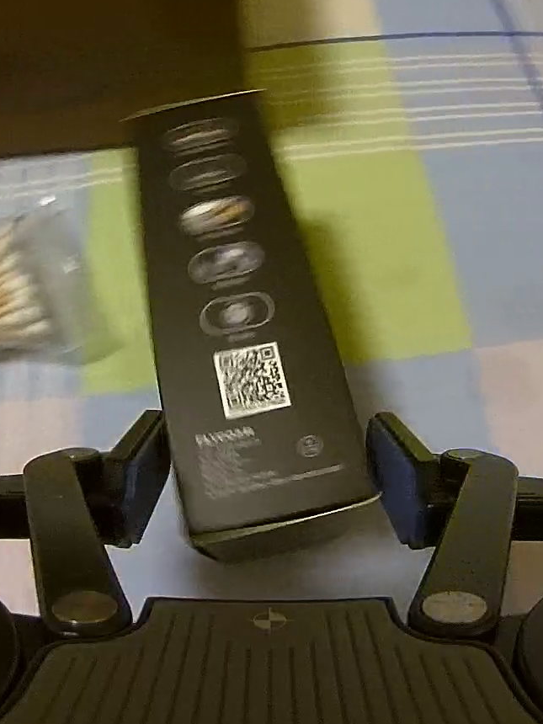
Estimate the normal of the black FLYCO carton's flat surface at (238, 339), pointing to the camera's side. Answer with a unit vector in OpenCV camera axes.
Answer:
x=-0.10, y=-0.45, z=-0.89
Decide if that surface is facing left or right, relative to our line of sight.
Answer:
Left.
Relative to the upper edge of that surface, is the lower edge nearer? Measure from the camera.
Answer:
Yes.
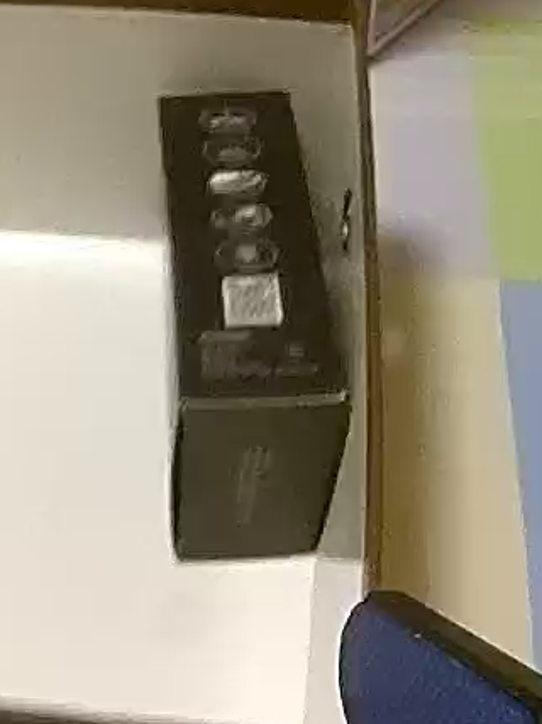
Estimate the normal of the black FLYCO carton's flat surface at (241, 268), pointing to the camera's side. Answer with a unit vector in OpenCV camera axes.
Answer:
x=0.05, y=-0.64, z=-0.77
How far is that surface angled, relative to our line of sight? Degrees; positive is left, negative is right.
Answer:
-2
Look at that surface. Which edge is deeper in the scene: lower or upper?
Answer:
Upper.
